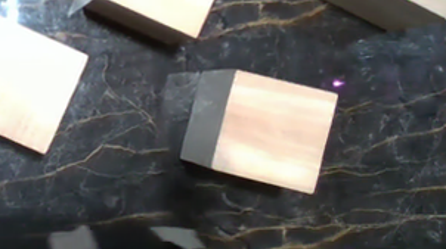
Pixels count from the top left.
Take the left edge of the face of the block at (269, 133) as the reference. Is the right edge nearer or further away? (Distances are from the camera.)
Further away
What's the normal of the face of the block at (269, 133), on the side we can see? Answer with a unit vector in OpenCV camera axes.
x=0.37, y=0.04, z=-0.93
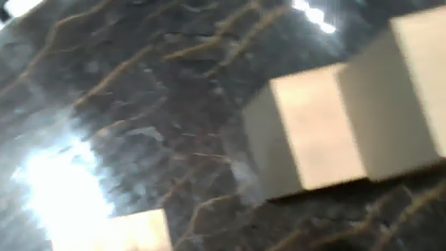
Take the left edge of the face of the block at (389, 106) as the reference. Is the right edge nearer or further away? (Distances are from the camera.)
Nearer
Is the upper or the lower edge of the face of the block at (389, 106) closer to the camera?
The upper edge
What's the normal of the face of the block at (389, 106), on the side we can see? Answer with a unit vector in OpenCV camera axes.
x=-0.94, y=0.22, z=-0.26
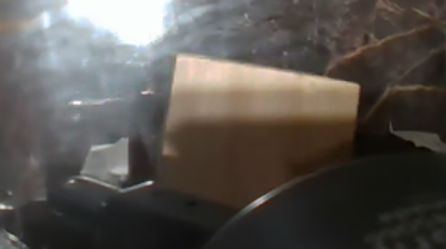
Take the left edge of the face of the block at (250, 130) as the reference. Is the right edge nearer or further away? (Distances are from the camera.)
Further away
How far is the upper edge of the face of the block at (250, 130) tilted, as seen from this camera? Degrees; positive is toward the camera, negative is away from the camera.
6
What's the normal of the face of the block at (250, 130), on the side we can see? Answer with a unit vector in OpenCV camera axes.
x=0.10, y=0.10, z=-0.99
